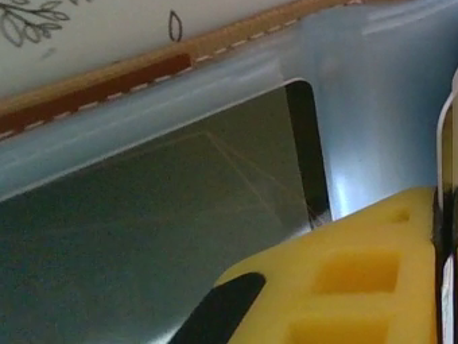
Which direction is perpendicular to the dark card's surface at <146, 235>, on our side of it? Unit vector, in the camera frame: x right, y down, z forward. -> [0.37, 0.46, -0.81]
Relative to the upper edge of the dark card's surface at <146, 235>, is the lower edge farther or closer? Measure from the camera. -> farther
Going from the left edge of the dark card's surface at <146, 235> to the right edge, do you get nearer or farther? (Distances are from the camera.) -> farther
